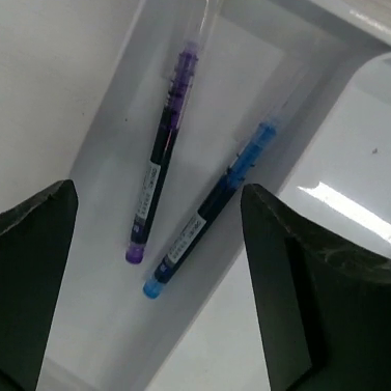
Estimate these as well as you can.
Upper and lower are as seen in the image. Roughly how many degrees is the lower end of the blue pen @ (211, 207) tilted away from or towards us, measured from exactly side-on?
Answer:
26 degrees away from us.
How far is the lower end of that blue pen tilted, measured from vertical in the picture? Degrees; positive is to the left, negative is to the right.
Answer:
36
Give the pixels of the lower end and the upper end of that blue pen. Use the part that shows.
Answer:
(146, 296) and (274, 121)
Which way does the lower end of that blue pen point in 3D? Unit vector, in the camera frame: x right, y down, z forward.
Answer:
(-0.53, 0.74, 0.42)
